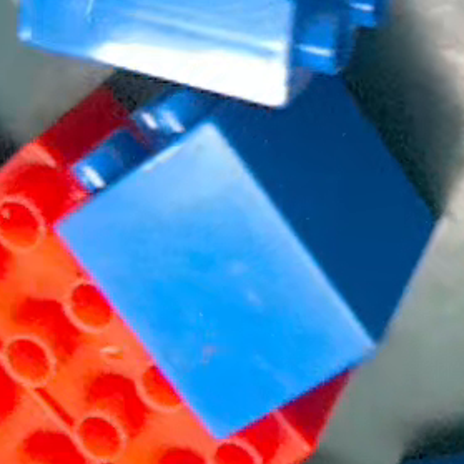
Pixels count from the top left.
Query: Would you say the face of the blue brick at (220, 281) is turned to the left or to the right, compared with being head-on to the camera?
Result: left
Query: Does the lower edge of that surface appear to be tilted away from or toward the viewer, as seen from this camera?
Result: away
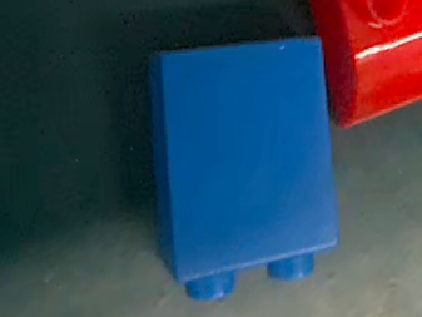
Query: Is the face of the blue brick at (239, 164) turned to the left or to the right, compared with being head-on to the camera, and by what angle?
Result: right by 14°
